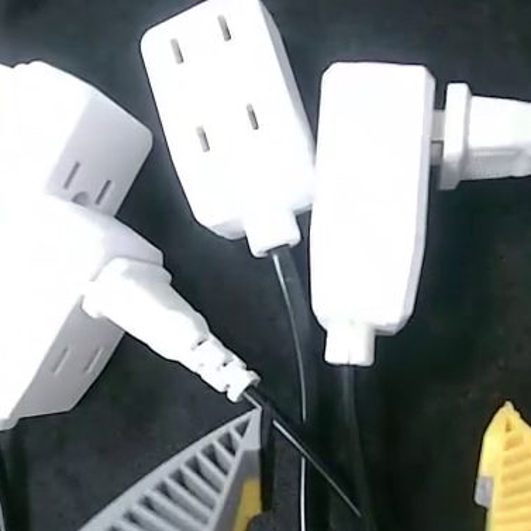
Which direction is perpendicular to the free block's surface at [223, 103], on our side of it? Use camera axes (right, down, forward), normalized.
(-0.30, -0.17, -0.94)
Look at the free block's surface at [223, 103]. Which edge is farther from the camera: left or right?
Left
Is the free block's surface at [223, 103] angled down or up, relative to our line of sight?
Up
